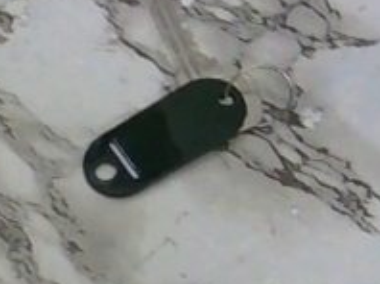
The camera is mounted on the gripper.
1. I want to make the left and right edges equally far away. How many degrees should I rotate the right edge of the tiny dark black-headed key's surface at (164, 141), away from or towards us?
0°.
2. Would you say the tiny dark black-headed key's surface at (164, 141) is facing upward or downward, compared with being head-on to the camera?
Up.
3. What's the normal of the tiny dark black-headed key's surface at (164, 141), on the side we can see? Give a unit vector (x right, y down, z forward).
[0.03, -0.38, -0.92]
